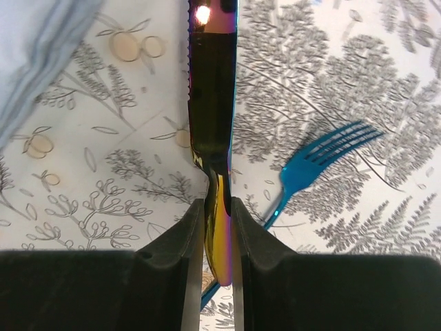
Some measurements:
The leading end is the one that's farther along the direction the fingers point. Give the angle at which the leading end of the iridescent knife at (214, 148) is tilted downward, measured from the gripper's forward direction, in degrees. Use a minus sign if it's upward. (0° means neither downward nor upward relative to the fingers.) -70
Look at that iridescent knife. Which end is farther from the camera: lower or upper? The lower end
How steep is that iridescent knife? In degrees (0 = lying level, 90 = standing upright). 5°
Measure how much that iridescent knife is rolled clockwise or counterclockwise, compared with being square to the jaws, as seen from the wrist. 1° counterclockwise
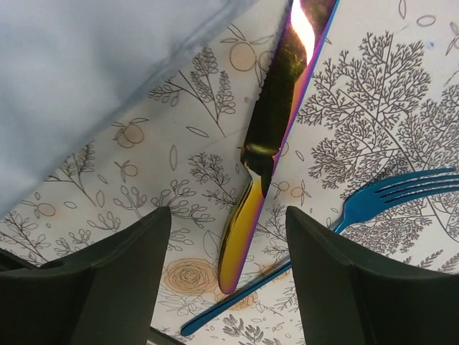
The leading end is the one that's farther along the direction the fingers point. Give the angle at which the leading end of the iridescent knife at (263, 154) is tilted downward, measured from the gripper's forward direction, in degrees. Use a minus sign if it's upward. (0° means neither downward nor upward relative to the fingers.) -70
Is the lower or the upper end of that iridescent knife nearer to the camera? The upper end
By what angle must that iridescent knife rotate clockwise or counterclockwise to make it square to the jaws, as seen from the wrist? Turn it 13° counterclockwise
